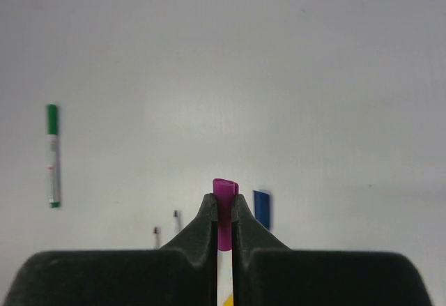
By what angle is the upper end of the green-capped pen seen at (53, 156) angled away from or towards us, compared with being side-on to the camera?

8 degrees away

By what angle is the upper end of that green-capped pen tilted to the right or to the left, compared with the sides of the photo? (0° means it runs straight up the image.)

1 degree left

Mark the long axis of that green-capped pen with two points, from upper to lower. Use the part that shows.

(52, 104) and (55, 207)

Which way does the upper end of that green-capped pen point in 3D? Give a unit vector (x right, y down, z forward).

(-0.06, -0.99, 0.12)

